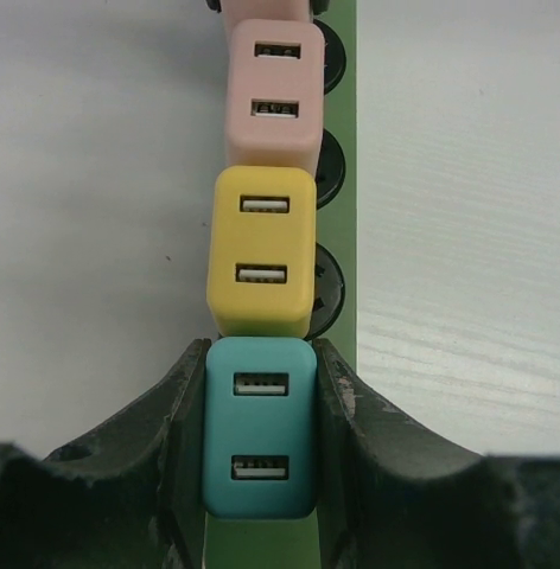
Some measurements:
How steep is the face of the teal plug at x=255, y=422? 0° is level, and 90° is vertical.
1 degree.
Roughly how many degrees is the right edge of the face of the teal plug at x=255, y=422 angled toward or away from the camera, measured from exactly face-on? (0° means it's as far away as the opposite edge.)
0 degrees.
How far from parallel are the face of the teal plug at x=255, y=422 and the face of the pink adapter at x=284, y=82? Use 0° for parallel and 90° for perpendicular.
3 degrees.
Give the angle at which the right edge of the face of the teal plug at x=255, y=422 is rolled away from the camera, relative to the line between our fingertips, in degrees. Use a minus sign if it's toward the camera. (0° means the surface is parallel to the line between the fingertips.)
2
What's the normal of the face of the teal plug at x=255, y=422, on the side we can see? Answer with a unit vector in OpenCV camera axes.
(0.05, -0.29, -0.95)
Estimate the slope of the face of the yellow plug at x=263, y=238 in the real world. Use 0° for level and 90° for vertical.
3 degrees.
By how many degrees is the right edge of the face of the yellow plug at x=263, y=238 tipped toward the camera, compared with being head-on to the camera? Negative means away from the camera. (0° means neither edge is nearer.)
1
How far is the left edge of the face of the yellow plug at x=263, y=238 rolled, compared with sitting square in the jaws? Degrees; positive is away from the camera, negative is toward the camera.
1
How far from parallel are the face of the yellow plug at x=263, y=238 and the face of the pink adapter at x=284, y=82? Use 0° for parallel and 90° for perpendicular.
2 degrees.
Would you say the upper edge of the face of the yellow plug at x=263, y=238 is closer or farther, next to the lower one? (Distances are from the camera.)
Farther.
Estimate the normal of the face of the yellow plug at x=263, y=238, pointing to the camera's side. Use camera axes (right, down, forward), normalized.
(0.01, -0.26, -0.96)
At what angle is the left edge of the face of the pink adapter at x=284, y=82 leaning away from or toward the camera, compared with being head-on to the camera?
3 degrees toward.
